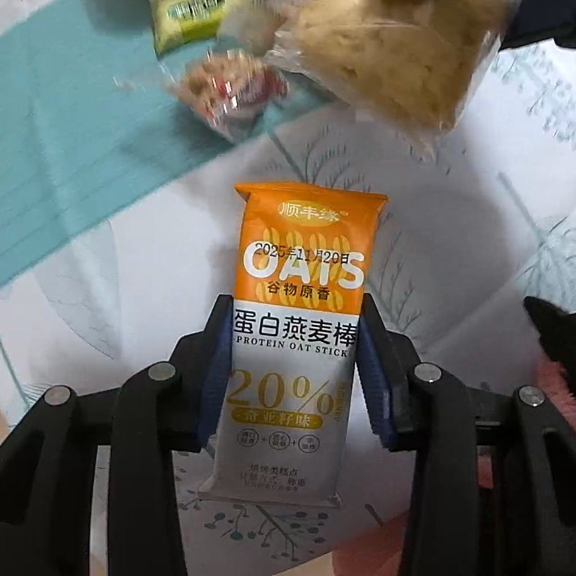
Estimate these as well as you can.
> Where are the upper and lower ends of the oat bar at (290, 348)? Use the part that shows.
(305, 183) and (273, 510)
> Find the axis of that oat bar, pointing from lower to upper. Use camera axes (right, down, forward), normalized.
(0.09, -1.00, -0.03)
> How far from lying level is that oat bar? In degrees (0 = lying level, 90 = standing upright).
5°
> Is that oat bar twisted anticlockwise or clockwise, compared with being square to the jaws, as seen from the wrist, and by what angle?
clockwise by 6°
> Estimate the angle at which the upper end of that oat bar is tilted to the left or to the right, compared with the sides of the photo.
to the right by 6°
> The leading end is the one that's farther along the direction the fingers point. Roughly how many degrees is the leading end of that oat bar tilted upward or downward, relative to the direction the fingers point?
upward by 65°
